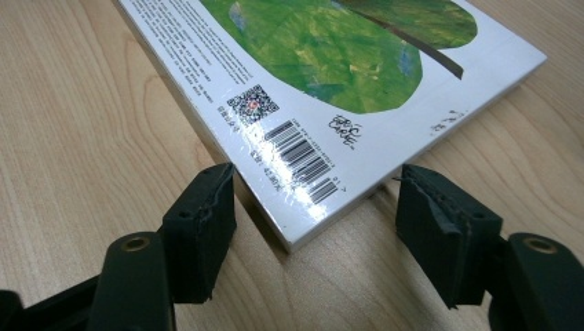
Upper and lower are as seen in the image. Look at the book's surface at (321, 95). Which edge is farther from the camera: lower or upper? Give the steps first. Normal (right, down, forward): [-0.01, -0.40, -0.92]
Result: Upper
